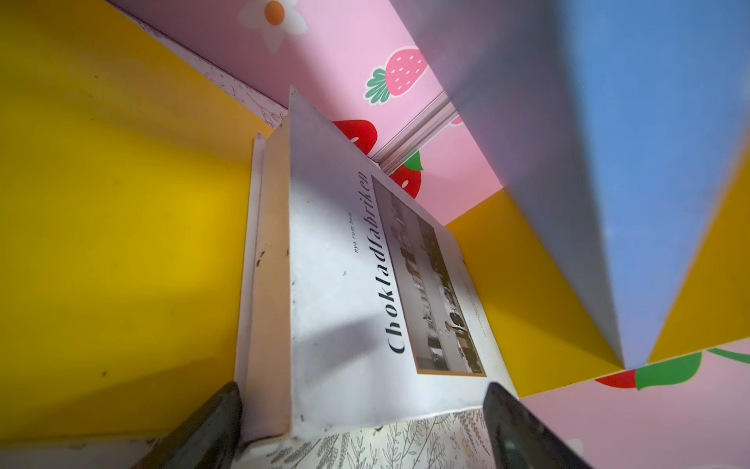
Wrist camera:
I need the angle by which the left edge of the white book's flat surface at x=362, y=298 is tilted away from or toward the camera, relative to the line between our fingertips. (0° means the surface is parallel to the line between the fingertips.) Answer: 47° toward the camera
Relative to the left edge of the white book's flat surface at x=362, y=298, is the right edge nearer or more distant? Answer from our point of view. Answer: more distant
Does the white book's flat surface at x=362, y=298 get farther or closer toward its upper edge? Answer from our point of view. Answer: farther
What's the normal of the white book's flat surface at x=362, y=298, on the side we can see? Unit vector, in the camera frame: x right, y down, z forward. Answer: x=0.76, y=-0.48, z=-0.45
